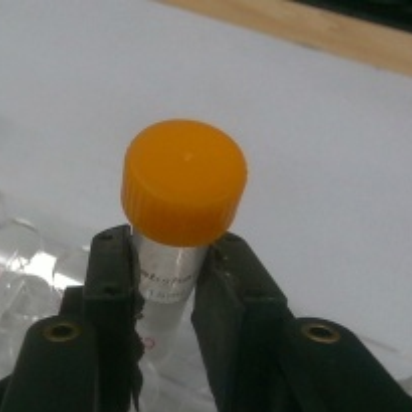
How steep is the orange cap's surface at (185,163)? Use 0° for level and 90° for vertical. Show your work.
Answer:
Normal (right, down, forward): (0.17, -0.55, -0.82)
Up: (0.20, -0.61, -0.77)
Result: 5 degrees
